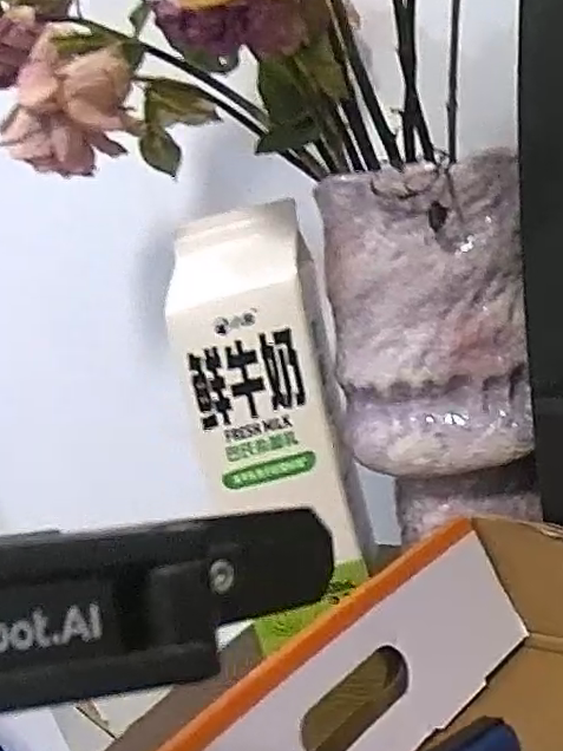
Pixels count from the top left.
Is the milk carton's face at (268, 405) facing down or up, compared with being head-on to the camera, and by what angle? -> Down by 14°.
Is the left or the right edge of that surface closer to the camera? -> The right edge.
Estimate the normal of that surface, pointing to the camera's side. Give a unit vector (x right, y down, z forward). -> x=-0.15, y=0.20, z=-0.97
